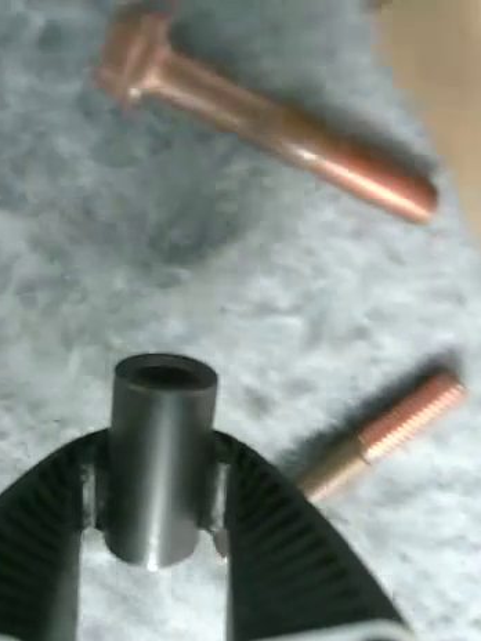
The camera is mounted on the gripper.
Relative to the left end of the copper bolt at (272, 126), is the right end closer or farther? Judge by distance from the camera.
farther
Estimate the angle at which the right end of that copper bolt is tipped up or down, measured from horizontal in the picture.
down by 27°
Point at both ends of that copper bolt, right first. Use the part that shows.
(436, 208) and (106, 41)
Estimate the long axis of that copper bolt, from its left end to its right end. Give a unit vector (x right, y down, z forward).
x=0.88, y=0.37, z=0.30
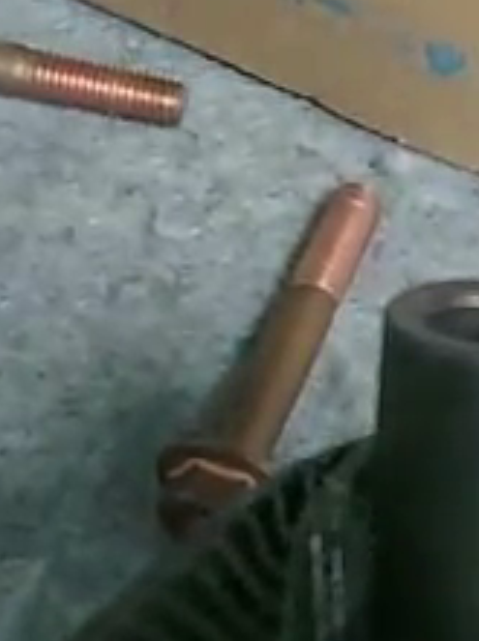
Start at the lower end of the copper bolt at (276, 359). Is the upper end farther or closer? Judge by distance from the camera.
farther
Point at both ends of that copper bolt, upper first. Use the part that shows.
(366, 188) and (180, 540)
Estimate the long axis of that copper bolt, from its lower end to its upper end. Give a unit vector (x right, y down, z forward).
x=0.38, y=-0.68, z=0.63
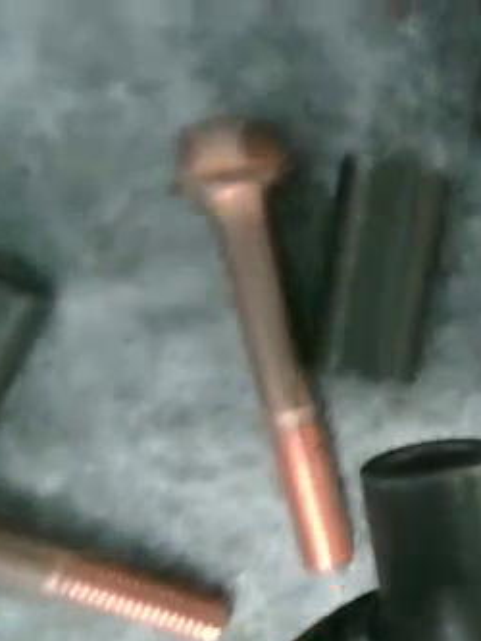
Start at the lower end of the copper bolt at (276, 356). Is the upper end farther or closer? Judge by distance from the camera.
closer
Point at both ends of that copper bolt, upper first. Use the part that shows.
(215, 119) and (330, 570)
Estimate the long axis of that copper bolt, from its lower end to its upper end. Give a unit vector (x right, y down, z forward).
x=-0.23, y=-0.97, z=-0.09
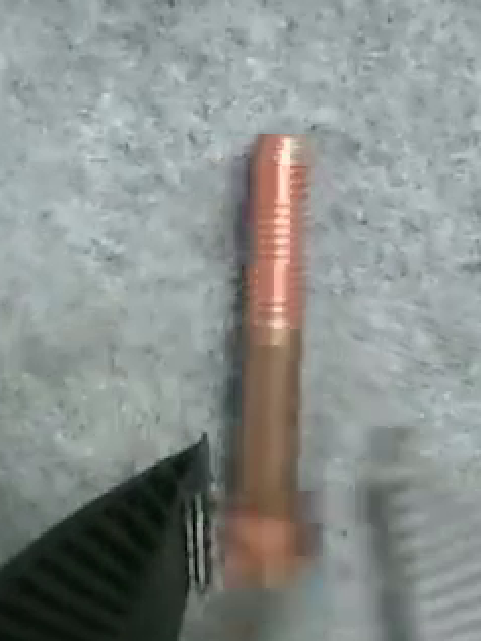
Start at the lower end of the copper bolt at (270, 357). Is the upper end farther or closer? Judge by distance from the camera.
closer
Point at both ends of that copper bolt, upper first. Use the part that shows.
(281, 134) and (260, 587)
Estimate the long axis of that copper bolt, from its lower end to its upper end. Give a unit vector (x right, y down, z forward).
x=0.03, y=-0.95, z=-0.30
